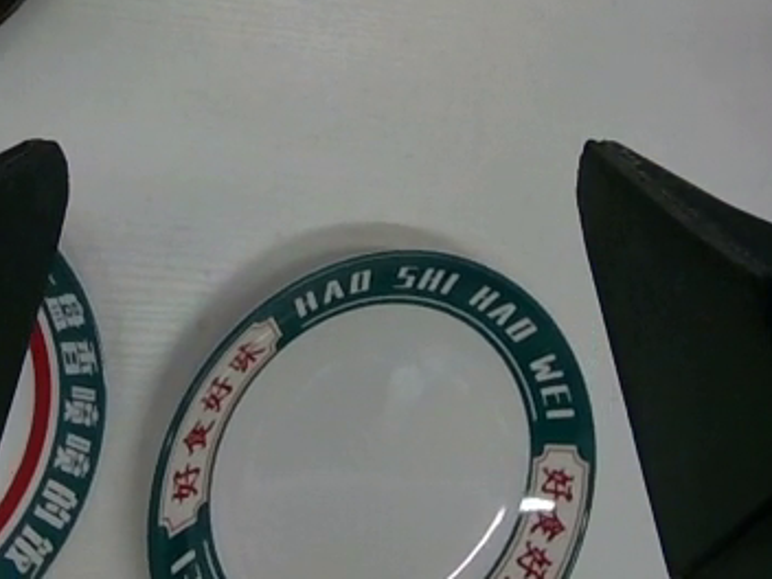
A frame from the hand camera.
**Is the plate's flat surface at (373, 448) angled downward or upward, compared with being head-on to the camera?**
downward

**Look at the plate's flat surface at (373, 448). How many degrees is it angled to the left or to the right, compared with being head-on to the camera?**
23 degrees to the right

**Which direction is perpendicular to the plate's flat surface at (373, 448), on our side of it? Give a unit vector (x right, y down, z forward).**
(0.38, 0.22, -0.90)

